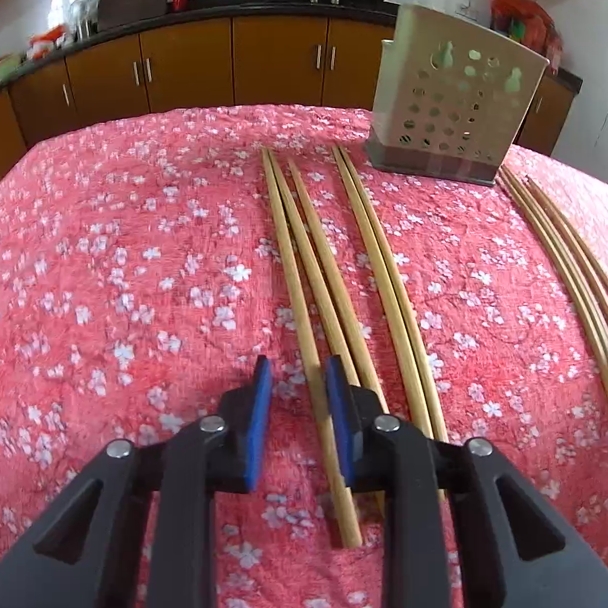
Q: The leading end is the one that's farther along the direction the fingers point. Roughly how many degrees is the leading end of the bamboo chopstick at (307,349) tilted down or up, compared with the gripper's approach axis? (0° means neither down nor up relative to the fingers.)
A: up by 38 degrees
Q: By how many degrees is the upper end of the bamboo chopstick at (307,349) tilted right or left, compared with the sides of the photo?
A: left by 12 degrees
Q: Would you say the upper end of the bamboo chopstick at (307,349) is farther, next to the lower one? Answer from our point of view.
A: yes
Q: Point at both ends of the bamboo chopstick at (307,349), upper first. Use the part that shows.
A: (264,147) and (352,547)
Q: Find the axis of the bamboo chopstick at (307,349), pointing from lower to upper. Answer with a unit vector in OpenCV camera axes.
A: (-0.19, -0.82, 0.55)
